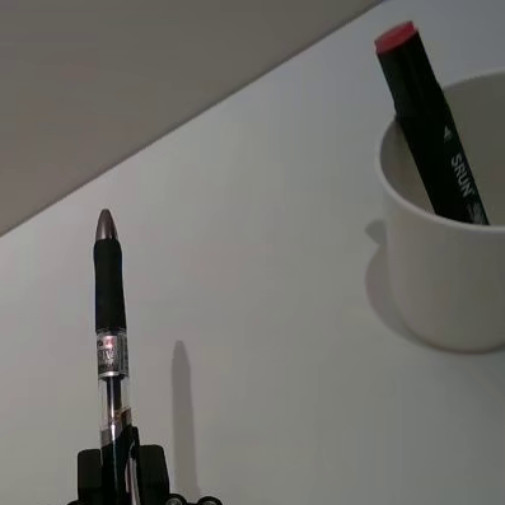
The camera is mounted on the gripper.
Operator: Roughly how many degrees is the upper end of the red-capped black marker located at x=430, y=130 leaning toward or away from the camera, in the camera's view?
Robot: 19° toward
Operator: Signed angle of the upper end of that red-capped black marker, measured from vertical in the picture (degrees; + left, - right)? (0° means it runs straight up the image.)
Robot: 22
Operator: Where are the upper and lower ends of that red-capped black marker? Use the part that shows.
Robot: x=390, y=29 and x=469, y=229
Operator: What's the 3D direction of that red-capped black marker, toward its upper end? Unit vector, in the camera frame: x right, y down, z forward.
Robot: x=-0.45, y=-0.81, z=-0.37
